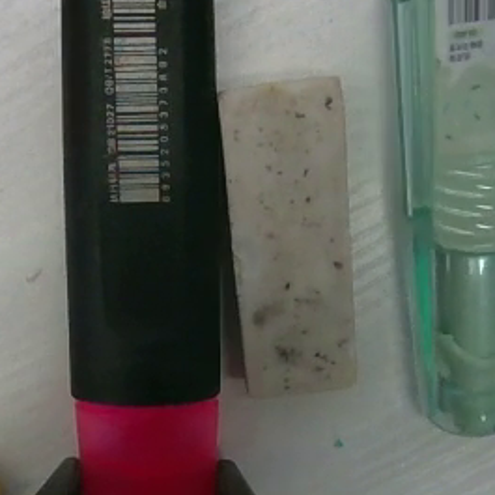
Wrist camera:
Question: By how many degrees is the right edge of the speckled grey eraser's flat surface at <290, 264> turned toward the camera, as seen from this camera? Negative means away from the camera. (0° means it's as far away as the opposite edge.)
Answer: -4

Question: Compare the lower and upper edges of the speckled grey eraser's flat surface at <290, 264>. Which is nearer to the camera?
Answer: Upper.

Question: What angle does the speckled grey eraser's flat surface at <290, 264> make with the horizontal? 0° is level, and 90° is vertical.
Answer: 5°.

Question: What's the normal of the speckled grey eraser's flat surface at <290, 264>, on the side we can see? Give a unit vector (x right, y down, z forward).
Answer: [0.01, 0.18, -0.98]

